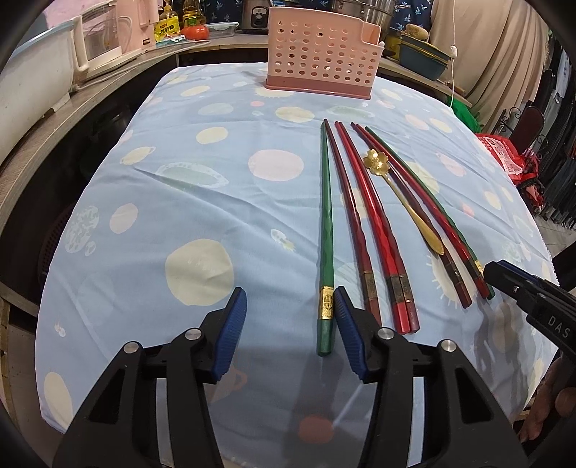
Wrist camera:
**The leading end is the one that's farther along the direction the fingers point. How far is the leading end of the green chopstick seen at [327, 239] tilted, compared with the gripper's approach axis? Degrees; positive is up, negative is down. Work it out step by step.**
Ends: upper [323, 122]; lower [323, 356]
Axis, lower to upper (right, down, forward): x=0.10, y=-0.82, z=0.56
Fingers: x=-0.01, y=-0.27, z=0.96
Result: 40

